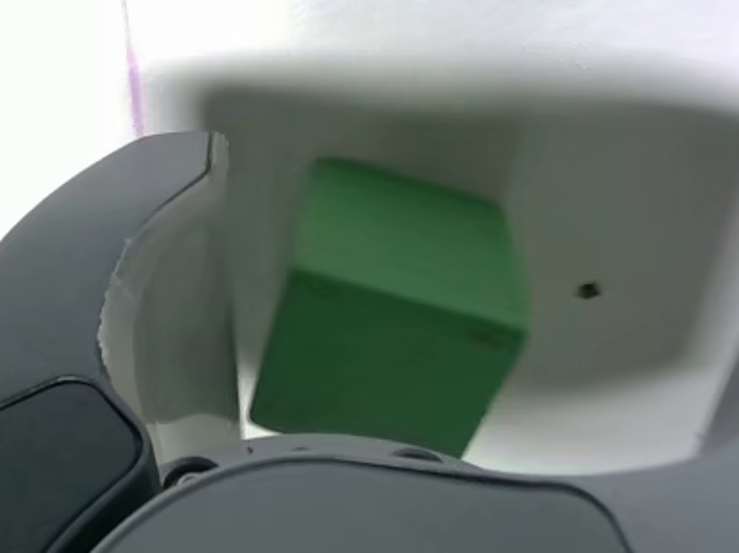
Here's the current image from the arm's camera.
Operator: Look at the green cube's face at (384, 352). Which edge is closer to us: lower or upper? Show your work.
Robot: Normal (right, down, forward): (-0.02, 0.49, -0.87)
Result: The upper edge
